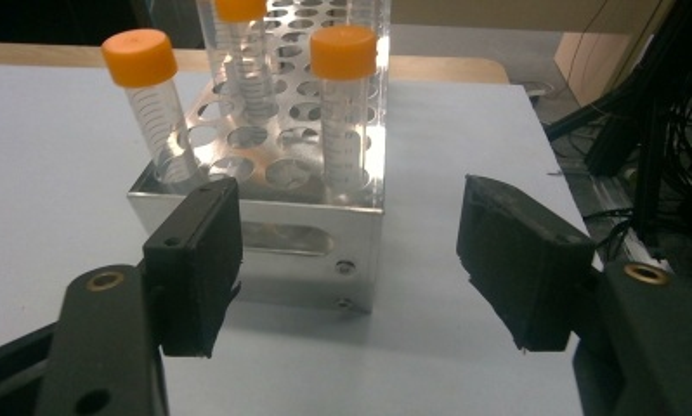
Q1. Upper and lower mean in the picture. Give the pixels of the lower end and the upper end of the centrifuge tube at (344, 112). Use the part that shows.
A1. (343, 191) and (345, 26)

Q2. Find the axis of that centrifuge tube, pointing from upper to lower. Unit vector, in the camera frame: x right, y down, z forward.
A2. (-0.01, 0.64, 0.76)

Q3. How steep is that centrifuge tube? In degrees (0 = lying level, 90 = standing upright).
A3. 85 deg

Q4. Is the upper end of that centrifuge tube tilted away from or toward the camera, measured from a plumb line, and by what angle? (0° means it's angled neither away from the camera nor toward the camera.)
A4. Toward the camera by 5 deg

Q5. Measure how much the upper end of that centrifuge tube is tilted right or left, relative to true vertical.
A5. 0 deg

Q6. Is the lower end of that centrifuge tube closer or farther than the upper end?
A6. Farther

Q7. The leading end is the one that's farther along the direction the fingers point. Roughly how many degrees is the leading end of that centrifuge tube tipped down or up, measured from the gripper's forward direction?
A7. Down by 58 deg

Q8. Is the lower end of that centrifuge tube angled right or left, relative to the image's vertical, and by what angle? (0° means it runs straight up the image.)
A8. Left by 1 deg

